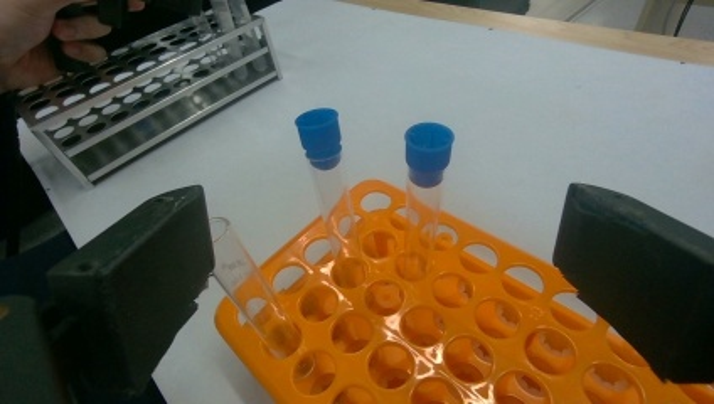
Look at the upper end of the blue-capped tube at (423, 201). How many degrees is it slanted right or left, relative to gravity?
4° right
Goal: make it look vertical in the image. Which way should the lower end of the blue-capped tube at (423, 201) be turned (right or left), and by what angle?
turn it 5° right
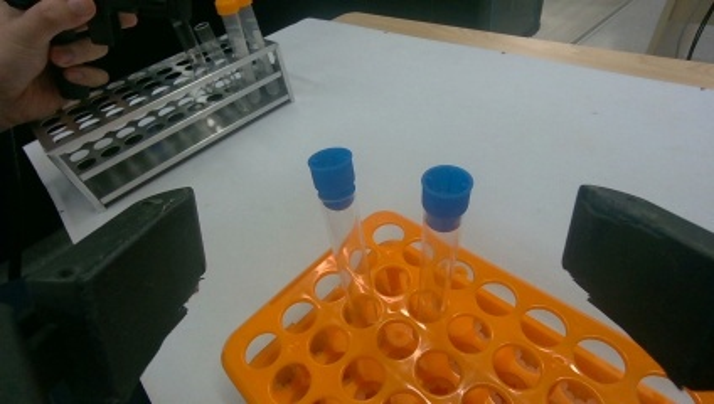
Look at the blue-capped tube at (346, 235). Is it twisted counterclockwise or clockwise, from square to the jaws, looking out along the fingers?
counterclockwise
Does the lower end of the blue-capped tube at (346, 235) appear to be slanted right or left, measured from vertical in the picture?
right
